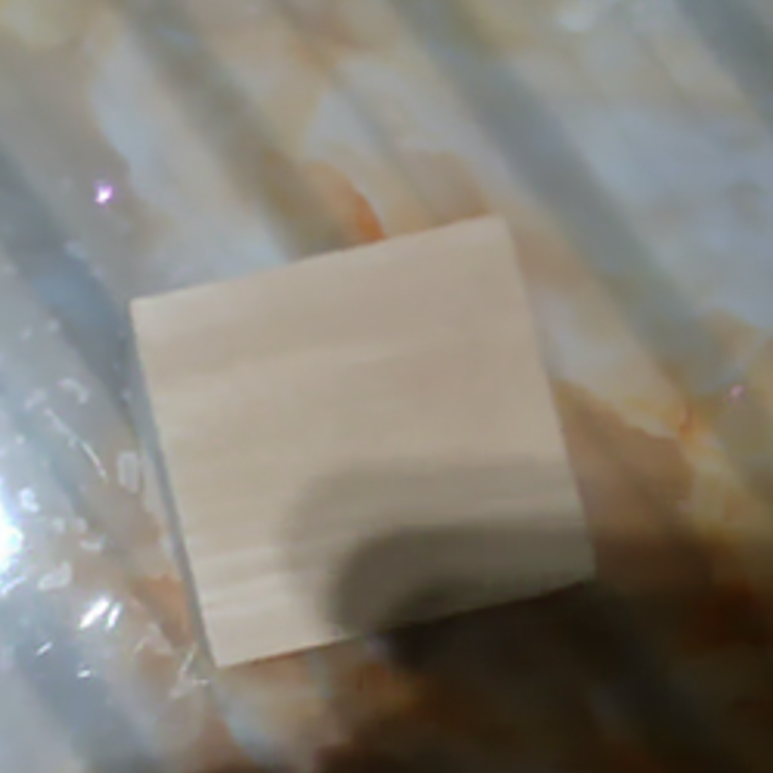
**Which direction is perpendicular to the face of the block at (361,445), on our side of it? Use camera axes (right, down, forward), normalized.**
x=0.18, y=-0.11, z=-0.98

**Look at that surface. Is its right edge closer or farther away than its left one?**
Farther away

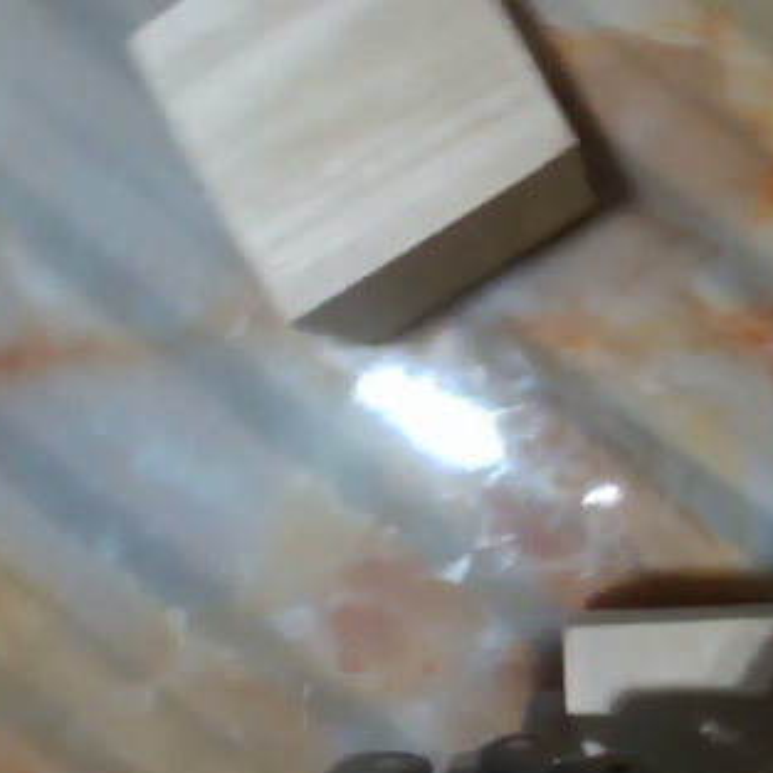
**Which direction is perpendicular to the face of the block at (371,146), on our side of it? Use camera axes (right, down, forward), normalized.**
x=-0.22, y=-0.01, z=-0.98

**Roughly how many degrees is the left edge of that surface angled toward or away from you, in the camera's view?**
13° away

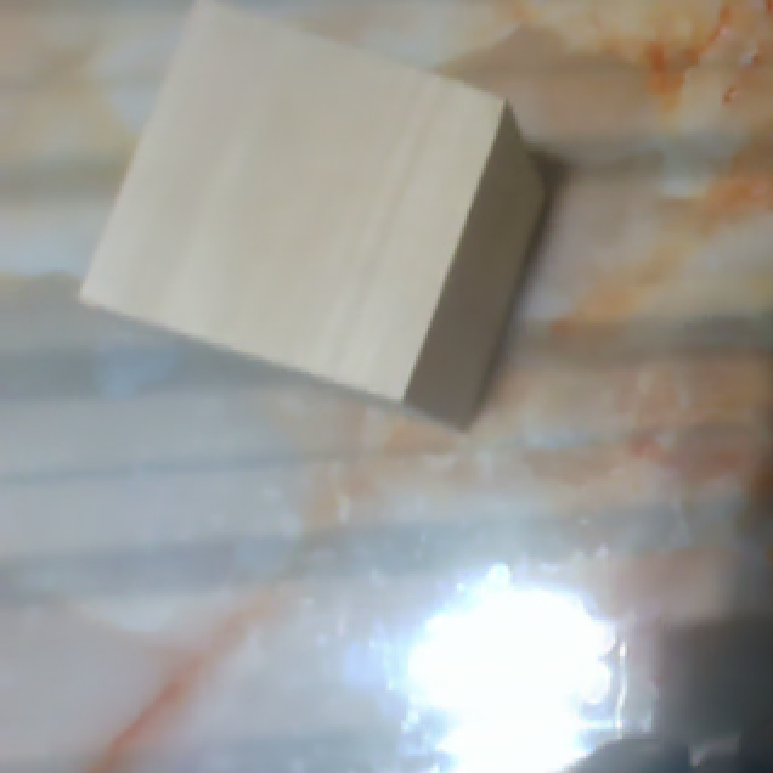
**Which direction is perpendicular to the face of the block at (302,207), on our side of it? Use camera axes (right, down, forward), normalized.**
x=-0.22, y=-0.13, z=-0.97

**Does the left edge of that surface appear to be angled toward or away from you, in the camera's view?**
Away

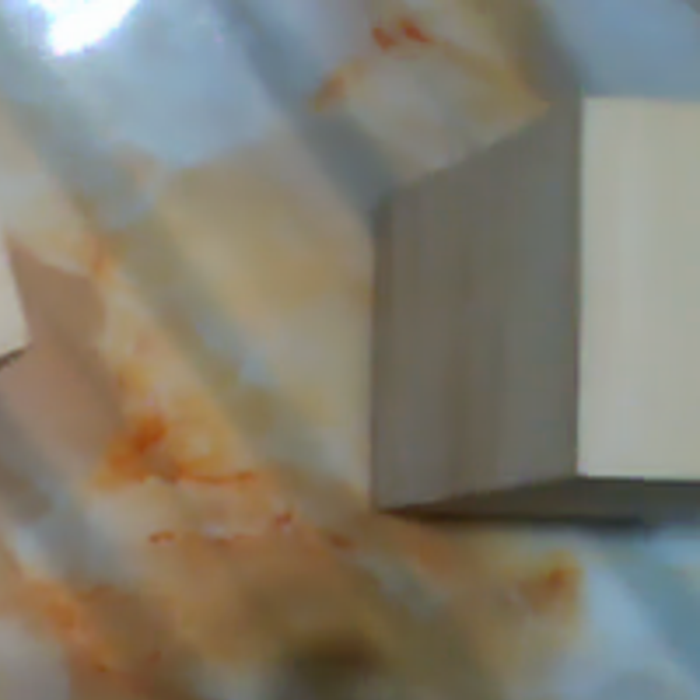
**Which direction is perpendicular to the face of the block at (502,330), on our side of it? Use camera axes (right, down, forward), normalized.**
x=-0.87, y=-0.07, z=-0.48

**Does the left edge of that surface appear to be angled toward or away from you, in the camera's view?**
Away

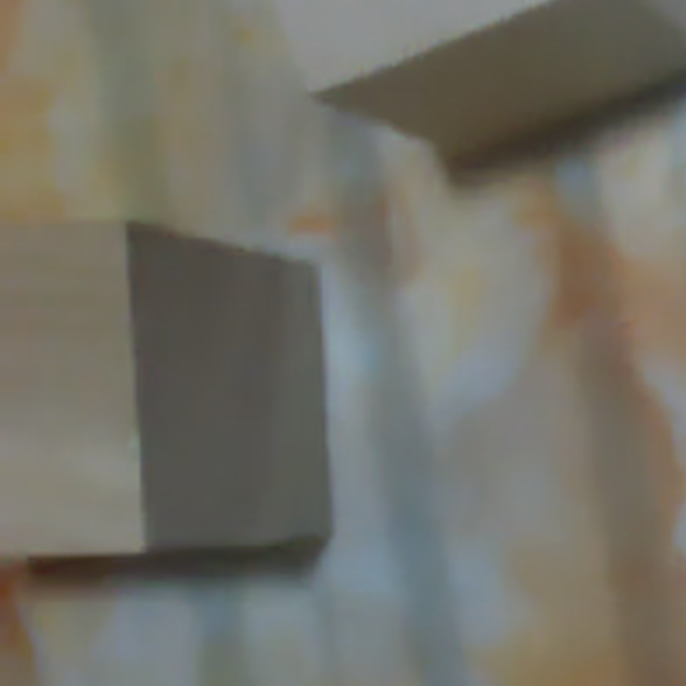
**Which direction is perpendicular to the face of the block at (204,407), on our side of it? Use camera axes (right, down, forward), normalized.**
x=0.88, y=-0.06, z=-0.48

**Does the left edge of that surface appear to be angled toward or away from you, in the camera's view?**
Toward

